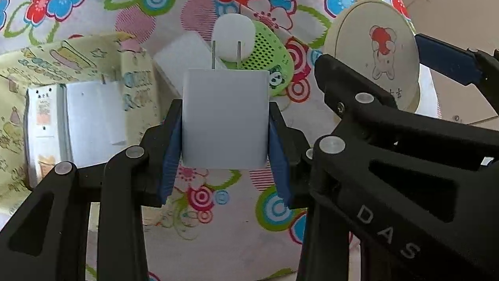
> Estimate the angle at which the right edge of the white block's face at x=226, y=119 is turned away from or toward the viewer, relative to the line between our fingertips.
1° toward
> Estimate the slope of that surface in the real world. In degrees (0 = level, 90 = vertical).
8°
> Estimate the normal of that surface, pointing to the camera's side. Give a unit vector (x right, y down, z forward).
[0.10, 0.14, -0.99]
